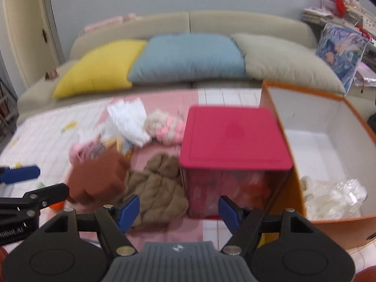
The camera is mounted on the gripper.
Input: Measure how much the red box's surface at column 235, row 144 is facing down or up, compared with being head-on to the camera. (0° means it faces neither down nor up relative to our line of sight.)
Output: 47° up
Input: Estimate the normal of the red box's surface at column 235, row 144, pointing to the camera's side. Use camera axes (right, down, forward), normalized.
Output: (-0.07, -0.74, -0.67)
